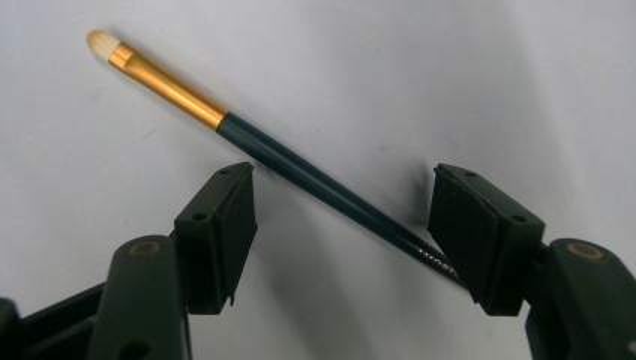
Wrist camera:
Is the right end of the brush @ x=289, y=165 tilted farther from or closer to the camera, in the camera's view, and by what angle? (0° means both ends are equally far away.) Farther from the camera by 7 degrees.
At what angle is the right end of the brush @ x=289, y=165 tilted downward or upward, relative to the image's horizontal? Downward by 33 degrees.
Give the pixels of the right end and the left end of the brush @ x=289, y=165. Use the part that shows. x=466, y=280 and x=88, y=35
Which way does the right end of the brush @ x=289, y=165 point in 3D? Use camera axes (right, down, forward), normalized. (0.83, 0.54, 0.17)
